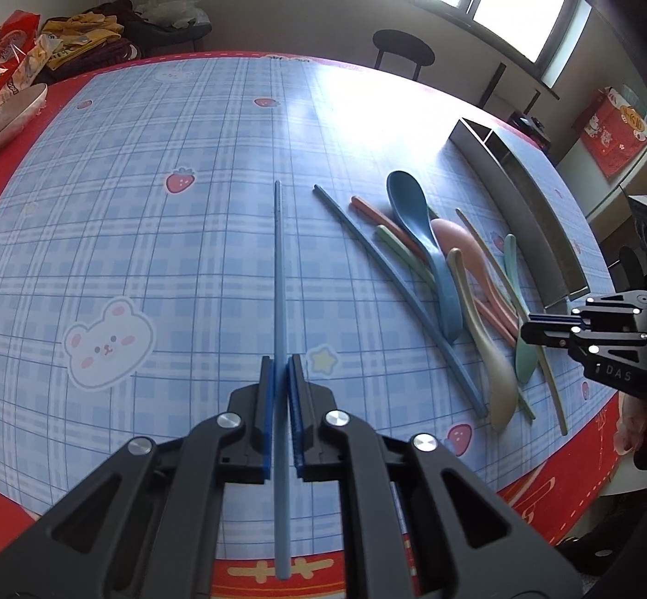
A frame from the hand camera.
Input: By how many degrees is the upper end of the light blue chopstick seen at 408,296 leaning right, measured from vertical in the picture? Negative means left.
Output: -36
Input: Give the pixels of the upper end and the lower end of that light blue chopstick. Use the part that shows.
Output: 314,185 and 485,417
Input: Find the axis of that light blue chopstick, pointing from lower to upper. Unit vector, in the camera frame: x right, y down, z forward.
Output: [-0.58, -0.79, 0.20]
